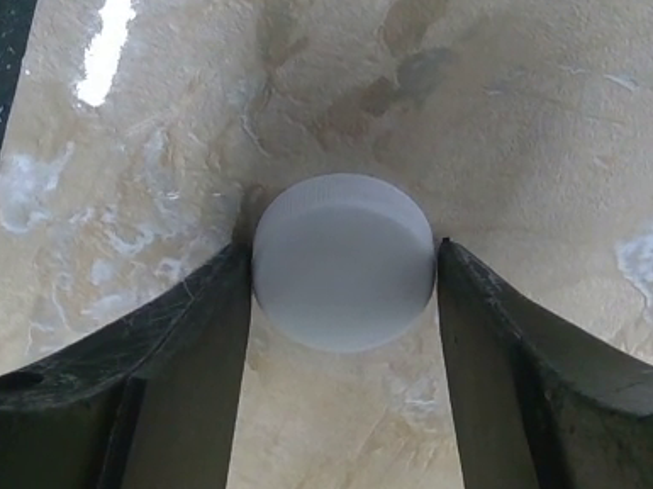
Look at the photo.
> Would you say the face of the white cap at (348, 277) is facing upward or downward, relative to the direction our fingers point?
upward
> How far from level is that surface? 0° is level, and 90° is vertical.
5 degrees
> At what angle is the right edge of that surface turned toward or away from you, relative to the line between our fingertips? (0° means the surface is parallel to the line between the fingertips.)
away from me by 1 degree
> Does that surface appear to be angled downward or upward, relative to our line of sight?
downward
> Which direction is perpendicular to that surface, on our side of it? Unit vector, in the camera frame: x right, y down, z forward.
(-0.02, 0.47, -0.88)
